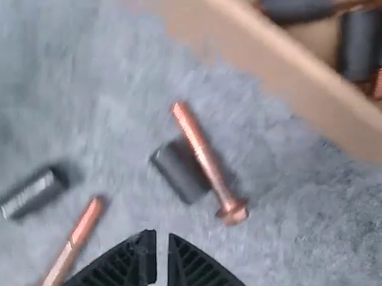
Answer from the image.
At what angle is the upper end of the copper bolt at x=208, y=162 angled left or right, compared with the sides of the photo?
27 degrees left
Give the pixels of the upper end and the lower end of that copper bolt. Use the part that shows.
x=177, y=101 and x=238, y=222
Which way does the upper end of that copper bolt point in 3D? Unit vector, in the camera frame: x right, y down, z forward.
[-0.46, -0.89, -0.02]
